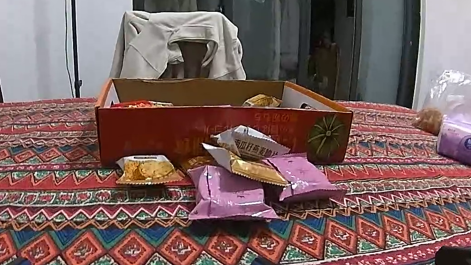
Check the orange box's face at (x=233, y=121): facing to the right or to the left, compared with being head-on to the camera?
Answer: Right
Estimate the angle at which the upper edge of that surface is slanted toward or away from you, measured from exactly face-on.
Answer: 19 degrees toward
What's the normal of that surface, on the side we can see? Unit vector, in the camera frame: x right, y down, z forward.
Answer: (0.28, 0.34, -0.90)
